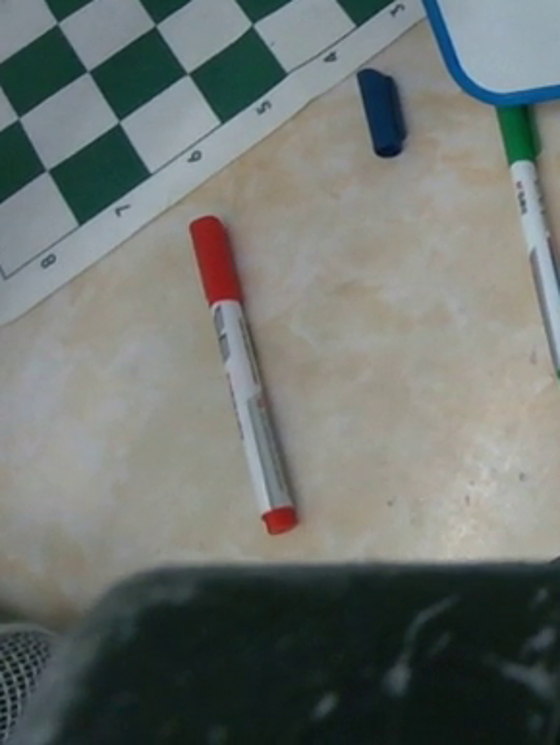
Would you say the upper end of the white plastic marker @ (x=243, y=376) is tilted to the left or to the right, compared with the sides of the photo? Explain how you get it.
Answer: Ends: upper (x=204, y=217); lower (x=282, y=532)
Result: Left.
